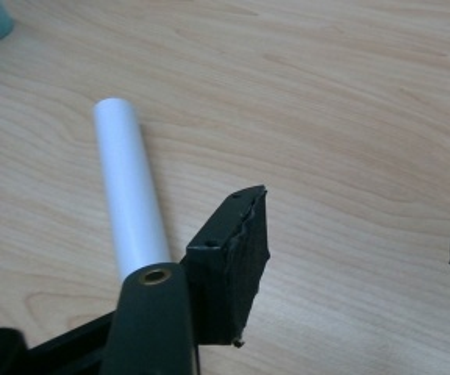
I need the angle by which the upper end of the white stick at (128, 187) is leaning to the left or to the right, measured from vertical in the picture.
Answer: left by 12 degrees
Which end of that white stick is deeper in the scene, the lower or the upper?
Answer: upper
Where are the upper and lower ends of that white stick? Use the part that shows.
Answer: (109, 99) and (147, 272)
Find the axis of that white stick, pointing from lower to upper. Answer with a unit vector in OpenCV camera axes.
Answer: (-0.29, -0.79, 0.54)
